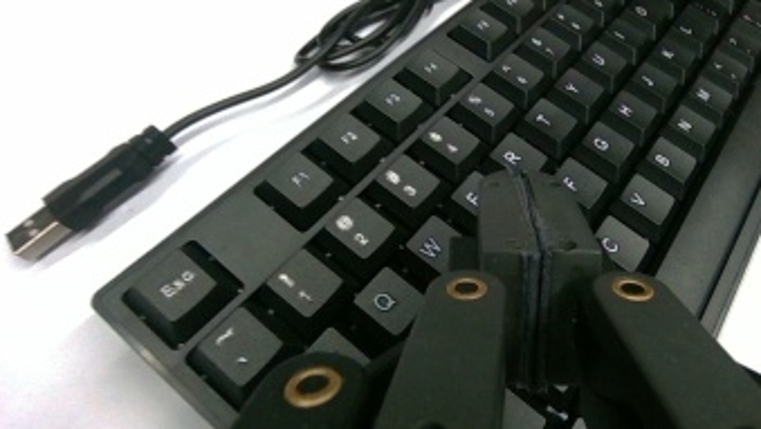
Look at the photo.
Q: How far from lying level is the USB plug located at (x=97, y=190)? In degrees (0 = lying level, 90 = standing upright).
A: 5°
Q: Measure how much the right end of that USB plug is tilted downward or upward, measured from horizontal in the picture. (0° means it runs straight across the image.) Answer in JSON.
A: {"direction": "up", "degrees": 37}
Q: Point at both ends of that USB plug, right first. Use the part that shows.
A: (x=166, y=137) and (x=14, y=251)
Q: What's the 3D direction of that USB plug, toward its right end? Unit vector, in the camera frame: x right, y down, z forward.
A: (0.66, -0.71, 0.26)
